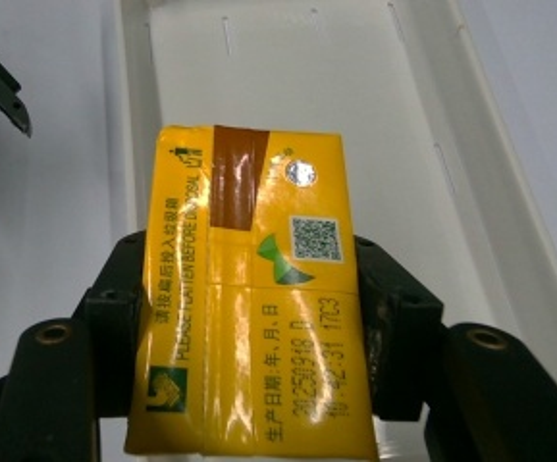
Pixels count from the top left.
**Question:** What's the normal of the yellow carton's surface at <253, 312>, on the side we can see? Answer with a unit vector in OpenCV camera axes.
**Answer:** (0.17, -0.36, -0.92)

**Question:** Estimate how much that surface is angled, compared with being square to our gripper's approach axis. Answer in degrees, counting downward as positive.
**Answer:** -39

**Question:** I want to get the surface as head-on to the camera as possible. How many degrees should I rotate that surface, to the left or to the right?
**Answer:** Turn it 7 deg to the left.

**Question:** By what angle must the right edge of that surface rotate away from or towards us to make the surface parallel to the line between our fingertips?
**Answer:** 0 deg.

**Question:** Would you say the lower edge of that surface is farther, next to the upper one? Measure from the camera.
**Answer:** No.

